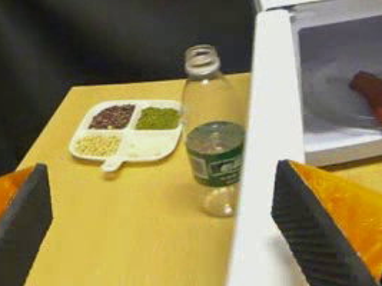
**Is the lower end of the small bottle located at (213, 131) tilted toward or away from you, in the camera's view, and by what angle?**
29° away

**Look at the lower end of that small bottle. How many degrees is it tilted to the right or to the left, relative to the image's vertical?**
7° right

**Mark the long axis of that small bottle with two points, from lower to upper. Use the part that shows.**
(223, 217) and (202, 45)

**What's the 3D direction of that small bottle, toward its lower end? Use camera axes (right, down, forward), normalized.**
[0.11, 0.87, 0.48]

